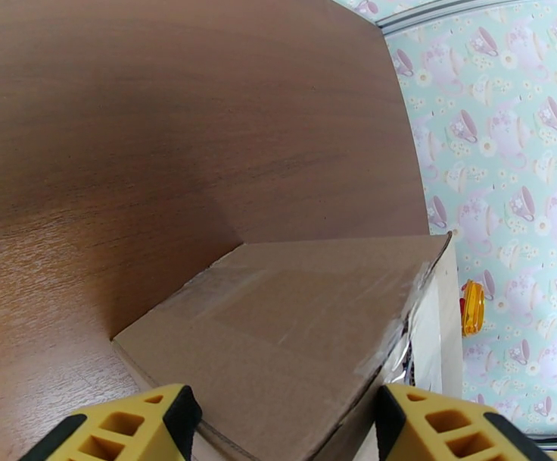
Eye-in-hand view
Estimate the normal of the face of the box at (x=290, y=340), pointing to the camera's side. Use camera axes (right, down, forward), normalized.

(-0.38, -0.88, -0.28)

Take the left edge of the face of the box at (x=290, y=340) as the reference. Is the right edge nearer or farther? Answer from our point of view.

Nearer

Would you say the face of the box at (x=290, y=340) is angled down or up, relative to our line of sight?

Up

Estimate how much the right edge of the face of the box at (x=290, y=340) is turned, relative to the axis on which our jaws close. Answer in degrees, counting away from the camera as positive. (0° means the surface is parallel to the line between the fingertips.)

-22

